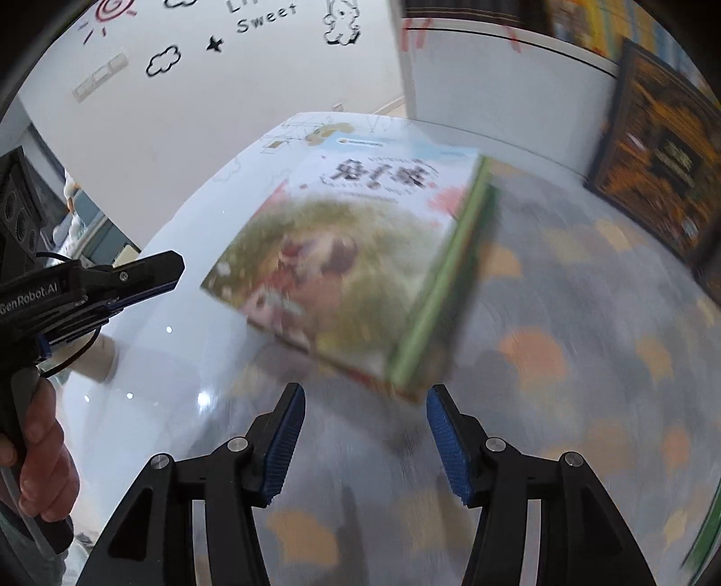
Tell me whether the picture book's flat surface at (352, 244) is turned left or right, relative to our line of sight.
left
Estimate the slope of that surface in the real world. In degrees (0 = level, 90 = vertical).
1°
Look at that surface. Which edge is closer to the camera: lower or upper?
lower
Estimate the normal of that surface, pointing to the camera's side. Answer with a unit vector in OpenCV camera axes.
x=-0.17, y=-0.52, z=-0.84
